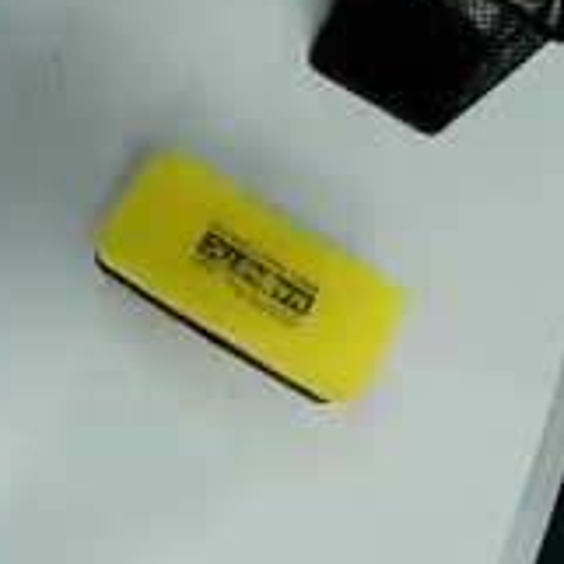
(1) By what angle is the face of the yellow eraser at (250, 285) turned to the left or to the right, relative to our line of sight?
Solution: 14° right.
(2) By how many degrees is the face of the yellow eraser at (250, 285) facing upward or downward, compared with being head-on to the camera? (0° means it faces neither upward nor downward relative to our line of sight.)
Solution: 12° up.
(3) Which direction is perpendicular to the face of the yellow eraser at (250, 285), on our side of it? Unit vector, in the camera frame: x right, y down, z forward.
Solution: [0.27, -0.22, -0.94]
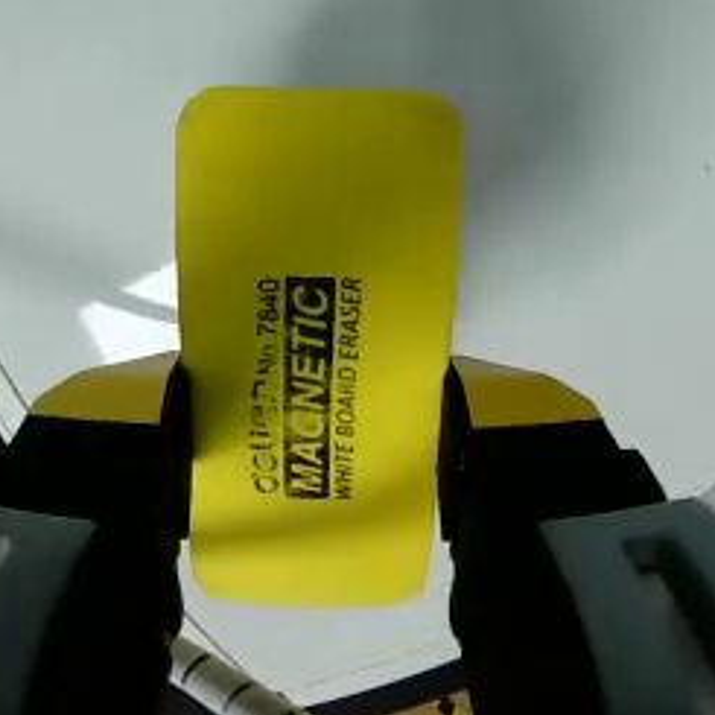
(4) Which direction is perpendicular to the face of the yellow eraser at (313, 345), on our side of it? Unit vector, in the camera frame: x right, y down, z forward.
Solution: [0.02, 0.35, -0.94]
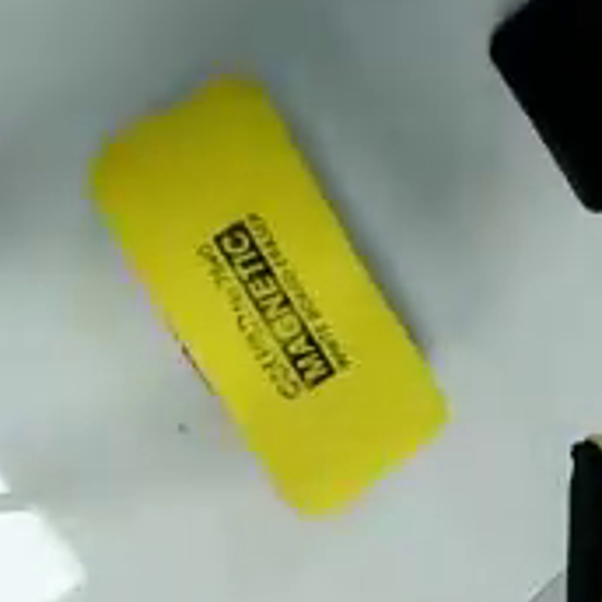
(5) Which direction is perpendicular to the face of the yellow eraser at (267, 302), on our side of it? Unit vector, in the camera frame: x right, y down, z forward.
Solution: [0.27, 0.05, -0.96]
